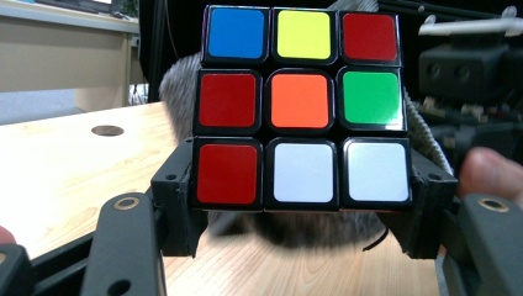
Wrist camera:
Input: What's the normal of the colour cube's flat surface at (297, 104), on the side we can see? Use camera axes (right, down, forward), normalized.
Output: [-0.02, -0.11, -0.99]
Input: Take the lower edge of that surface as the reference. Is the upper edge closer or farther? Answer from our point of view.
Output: farther
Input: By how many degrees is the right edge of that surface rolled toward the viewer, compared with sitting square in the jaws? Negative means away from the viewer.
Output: 1
